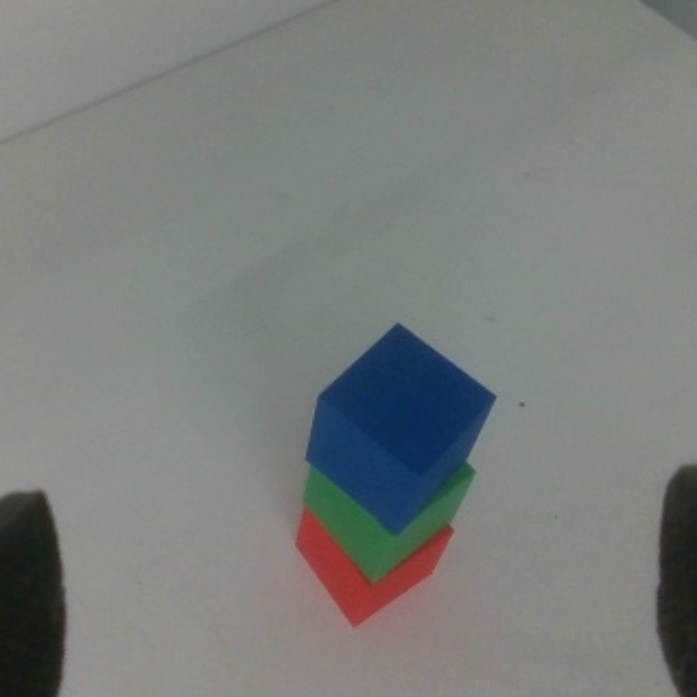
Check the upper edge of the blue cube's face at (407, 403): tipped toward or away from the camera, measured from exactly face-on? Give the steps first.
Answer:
Normal (right, down, forward): x=0.07, y=-0.56, z=-0.82
Result: away
